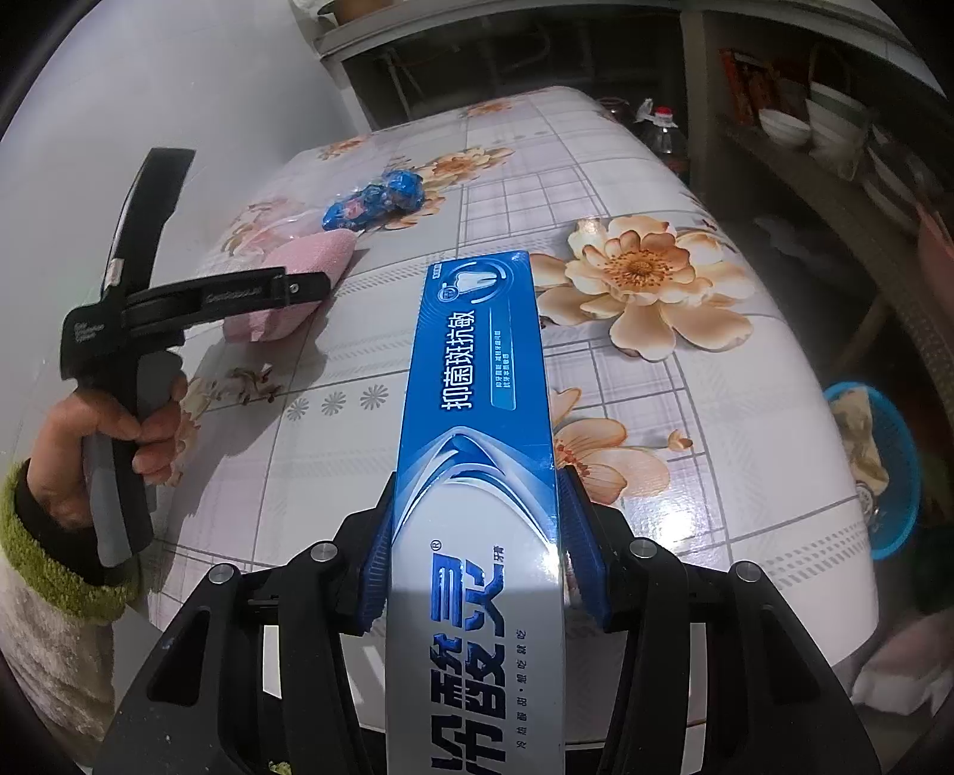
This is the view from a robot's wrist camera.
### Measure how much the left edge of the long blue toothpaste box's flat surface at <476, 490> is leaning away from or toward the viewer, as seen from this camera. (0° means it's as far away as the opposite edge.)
away from the viewer by 11°

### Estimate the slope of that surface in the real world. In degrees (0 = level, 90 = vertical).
5°

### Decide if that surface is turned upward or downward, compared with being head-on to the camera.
upward

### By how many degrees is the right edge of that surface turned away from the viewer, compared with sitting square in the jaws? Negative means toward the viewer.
-9

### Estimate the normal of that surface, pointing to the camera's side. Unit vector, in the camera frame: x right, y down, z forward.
(-0.18, -0.55, -0.82)

